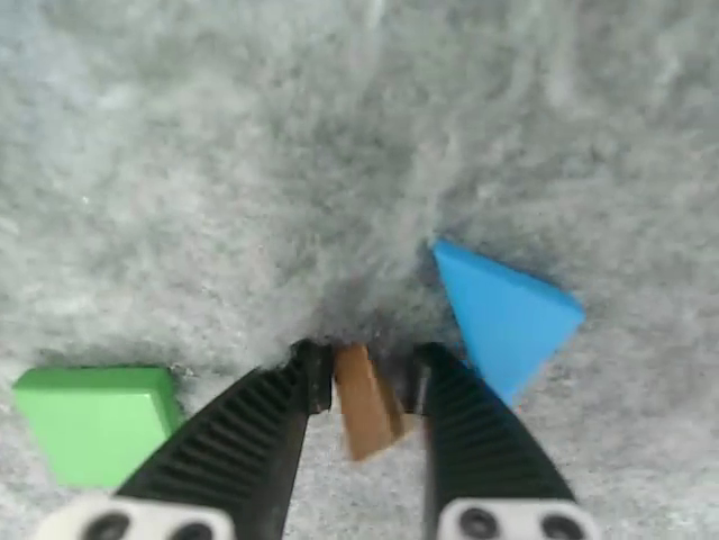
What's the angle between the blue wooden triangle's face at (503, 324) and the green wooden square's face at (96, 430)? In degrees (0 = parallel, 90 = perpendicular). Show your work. Normal (right, down, forward): (-0.06, 0.53, -0.85)
Other normal: (-0.06, 0.51, -0.86)
Result: 1 degree
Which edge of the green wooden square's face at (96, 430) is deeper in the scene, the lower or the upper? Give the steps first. Normal (right, down, forward): (-0.06, 0.51, -0.86)
Result: the lower edge
